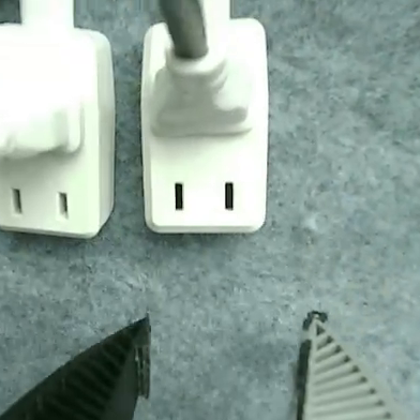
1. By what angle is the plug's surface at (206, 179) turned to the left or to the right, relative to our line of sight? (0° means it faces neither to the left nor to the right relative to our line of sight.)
2 degrees left.
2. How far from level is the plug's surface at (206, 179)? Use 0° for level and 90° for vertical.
2 degrees.
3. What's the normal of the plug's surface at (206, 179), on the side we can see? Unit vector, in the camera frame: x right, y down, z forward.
(-0.02, 0.23, -0.97)
